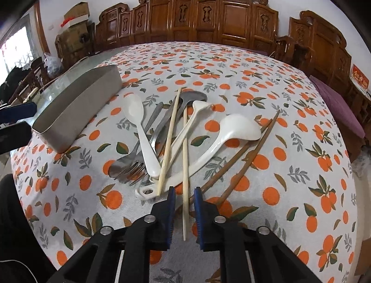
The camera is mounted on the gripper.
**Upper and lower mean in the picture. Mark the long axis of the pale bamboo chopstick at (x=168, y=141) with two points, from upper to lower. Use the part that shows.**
(x=179, y=87) and (x=159, y=195)

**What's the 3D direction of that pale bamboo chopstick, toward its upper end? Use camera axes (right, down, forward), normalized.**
x=0.07, y=-0.75, z=0.66

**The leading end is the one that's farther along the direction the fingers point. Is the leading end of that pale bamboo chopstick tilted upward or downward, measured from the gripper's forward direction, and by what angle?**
40° up.

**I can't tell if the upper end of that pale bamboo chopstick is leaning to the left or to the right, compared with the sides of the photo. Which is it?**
Right.

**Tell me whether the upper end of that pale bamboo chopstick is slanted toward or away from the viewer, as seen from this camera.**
Away.

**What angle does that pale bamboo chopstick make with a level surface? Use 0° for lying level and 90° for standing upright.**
2°.

